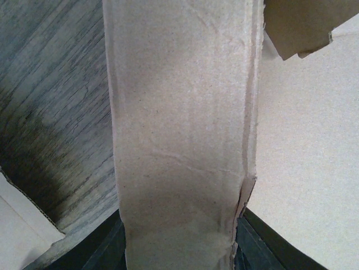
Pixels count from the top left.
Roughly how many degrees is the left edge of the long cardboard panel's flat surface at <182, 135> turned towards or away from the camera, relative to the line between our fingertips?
4° towards
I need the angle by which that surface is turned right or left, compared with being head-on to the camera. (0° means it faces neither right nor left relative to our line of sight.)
4° right
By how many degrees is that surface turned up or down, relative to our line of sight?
13° down
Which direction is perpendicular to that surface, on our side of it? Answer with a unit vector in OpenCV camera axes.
x=0.06, y=0.22, z=-0.97
